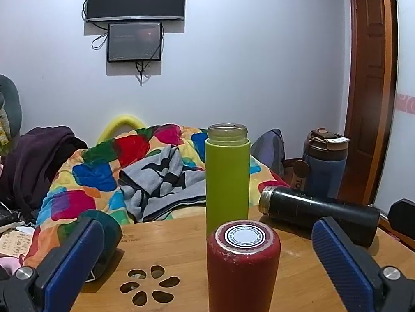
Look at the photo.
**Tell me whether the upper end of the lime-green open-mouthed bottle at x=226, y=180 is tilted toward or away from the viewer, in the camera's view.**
Toward.

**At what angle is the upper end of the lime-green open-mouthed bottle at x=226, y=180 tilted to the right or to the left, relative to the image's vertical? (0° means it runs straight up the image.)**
Right by 2°.

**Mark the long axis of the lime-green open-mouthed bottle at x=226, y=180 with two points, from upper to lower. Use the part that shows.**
x=228, y=123 and x=224, y=238

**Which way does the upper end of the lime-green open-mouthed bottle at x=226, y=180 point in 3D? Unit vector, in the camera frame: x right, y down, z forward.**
[0.01, -0.96, -0.29]

